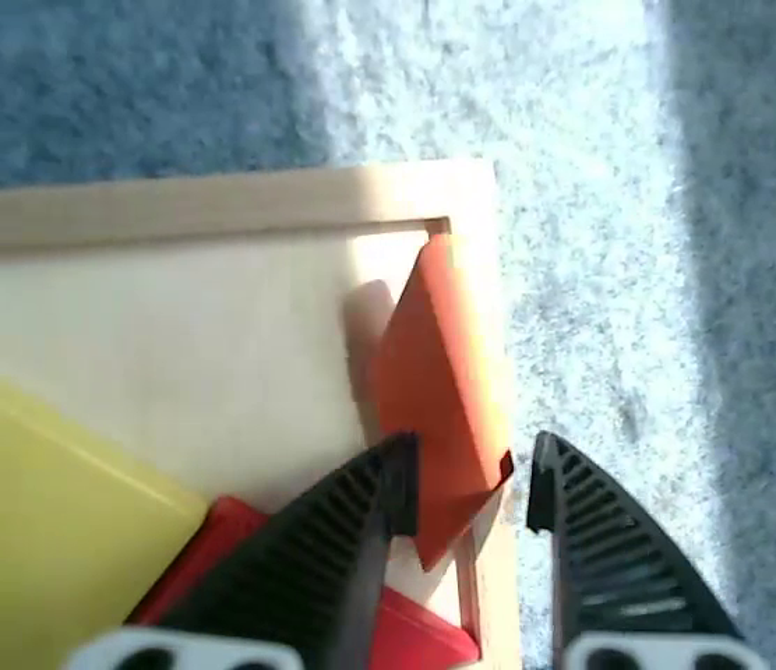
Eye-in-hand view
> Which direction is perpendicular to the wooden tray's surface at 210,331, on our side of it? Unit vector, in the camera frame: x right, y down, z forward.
(0.18, 0.21, -0.96)
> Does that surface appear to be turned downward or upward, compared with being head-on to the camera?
Down.
